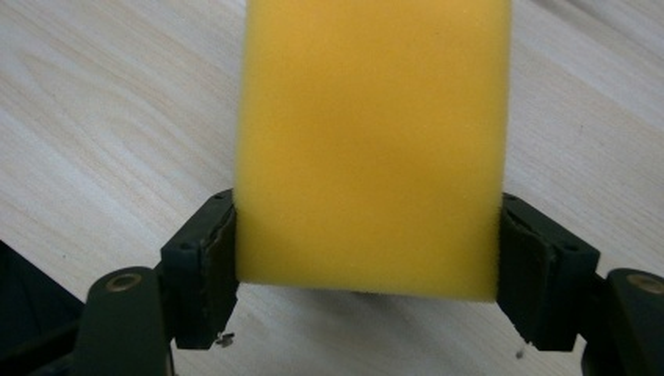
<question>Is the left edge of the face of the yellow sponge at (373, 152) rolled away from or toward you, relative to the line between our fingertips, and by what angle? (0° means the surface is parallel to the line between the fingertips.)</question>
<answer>away by 3°</answer>
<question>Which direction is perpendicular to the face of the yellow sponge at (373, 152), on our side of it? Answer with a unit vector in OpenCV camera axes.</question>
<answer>(-0.05, 0.03, -1.00)</answer>
